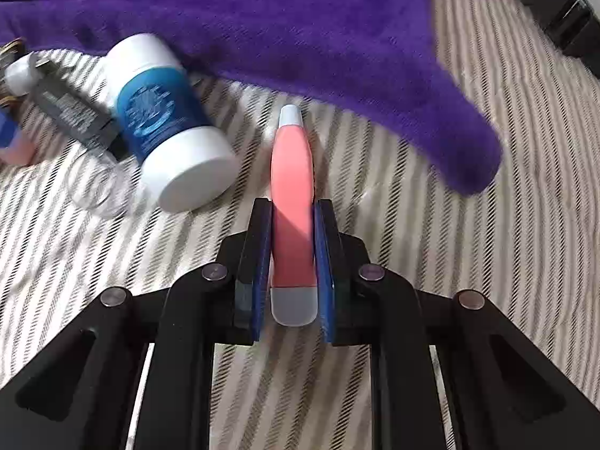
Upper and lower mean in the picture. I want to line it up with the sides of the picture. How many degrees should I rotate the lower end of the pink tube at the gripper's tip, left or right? turn it 1° left
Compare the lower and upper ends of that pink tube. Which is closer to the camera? lower
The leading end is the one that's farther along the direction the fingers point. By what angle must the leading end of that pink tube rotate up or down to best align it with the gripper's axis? turn it 41° down
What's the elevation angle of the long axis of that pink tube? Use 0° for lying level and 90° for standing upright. 3°
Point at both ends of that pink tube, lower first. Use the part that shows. column 295, row 326 and column 289, row 104
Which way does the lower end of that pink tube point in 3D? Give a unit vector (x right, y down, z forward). x=0.03, y=0.96, z=-0.28
